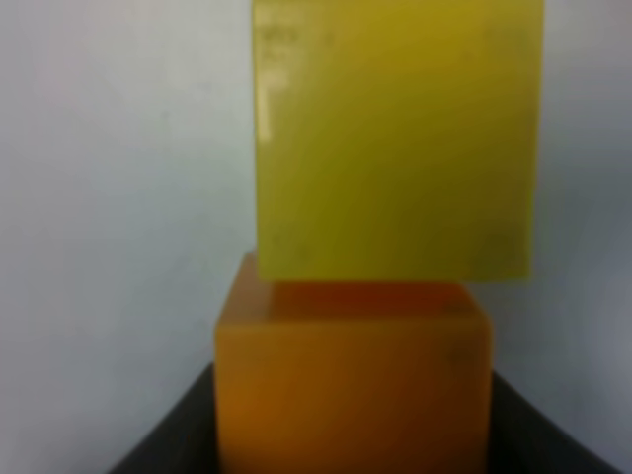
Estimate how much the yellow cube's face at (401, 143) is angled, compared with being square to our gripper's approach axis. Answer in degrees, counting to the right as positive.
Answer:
2
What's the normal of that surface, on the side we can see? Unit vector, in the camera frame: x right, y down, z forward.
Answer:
(0.04, 0.17, -0.98)
